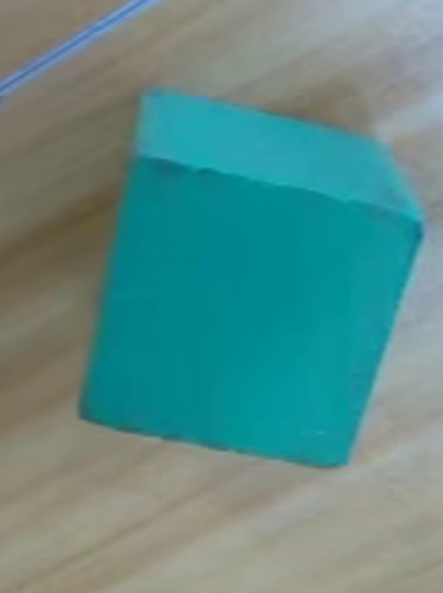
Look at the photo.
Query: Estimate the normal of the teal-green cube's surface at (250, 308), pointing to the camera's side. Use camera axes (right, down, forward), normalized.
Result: (0.04, 0.37, -0.93)
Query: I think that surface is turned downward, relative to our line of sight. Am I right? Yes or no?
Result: Yes
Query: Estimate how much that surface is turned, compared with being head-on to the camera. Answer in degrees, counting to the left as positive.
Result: -4
